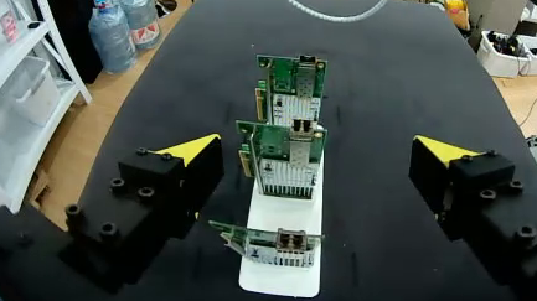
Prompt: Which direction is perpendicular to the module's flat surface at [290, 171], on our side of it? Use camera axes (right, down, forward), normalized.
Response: x=-0.13, y=0.82, z=-0.56

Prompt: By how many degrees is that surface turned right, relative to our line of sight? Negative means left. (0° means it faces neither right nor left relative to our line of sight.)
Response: -8

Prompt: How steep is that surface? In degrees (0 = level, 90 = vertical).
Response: 86 degrees

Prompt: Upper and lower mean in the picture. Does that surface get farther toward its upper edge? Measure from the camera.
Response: no

